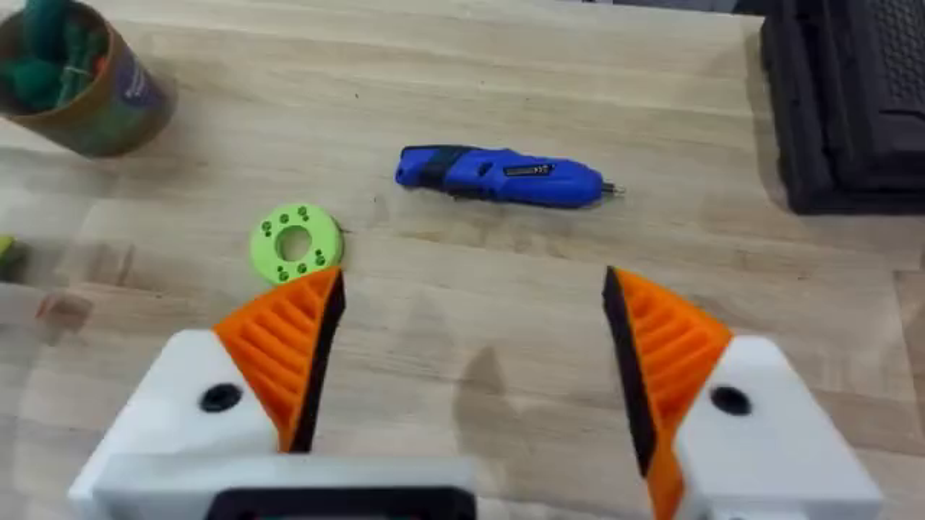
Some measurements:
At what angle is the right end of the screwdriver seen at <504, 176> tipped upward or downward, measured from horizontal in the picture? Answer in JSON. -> {"direction": "down", "degrees": 8}
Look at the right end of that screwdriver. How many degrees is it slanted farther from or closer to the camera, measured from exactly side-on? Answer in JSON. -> {"direction": "closer", "degrees": 5}
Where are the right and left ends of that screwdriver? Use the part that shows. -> <614, 192> and <395, 160>
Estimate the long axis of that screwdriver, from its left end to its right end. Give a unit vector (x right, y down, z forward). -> x=0.98, y=0.17, z=-0.14
